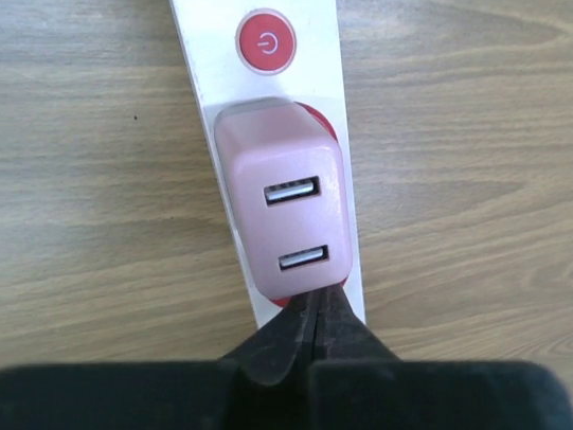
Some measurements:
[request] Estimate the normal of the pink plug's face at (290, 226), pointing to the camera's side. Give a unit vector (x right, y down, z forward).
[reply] (0.18, 0.41, -0.89)
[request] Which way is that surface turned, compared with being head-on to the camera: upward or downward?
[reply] down
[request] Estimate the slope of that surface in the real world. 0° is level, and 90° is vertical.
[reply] 3 degrees
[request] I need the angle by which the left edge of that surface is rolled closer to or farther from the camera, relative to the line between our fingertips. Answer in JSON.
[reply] {"direction": "closer", "degrees": 17}
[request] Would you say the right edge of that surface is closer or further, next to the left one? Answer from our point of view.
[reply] further
